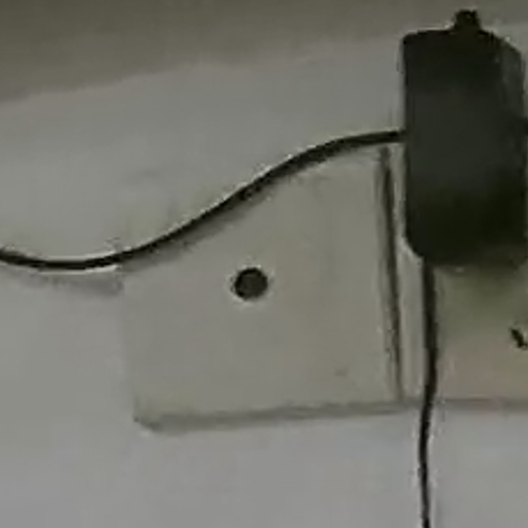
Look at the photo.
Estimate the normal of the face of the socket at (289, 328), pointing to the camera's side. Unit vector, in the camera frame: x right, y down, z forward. (-0.27, -0.03, -0.96)
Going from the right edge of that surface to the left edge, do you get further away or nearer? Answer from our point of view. Further away
